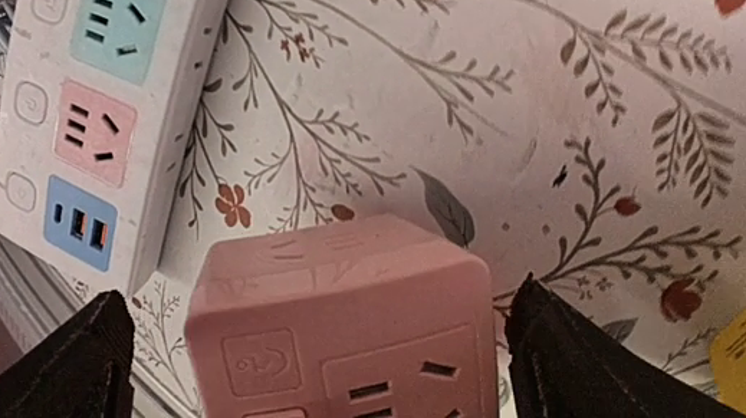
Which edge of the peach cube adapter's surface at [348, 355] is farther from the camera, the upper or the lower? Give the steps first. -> Normal (right, down, forward): [0.21, 0.08, -0.97]
Result: lower
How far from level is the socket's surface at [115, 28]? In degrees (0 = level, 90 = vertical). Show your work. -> Normal (right, down, forward): [-0.03, 0.43, -0.90]
Up: [-0.45, 0.22, -0.87]
Result: 27°
